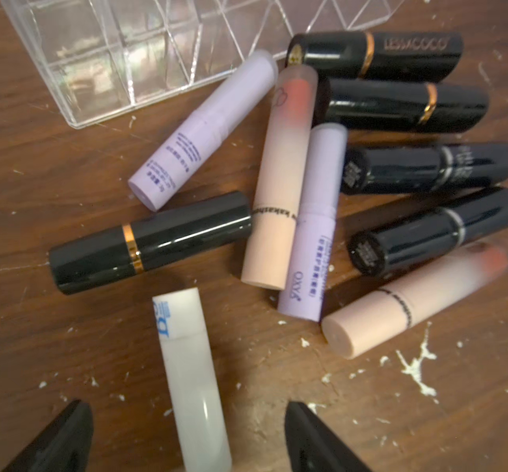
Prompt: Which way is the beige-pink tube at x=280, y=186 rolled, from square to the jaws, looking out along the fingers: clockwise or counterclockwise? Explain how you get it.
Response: Ends: upper x=301, y=64; lower x=263, y=287
Axis, lower to upper (right, down, forward): x=0.17, y=-0.95, z=0.25
Fingers: x=-0.23, y=-0.39, z=0.89
Result: Clockwise.

